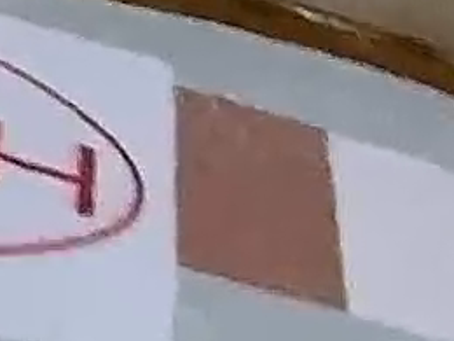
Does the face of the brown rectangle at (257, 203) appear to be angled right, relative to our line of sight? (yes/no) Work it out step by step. Normal (right, down, forward): [0.36, -0.73, -0.59]
Result: yes
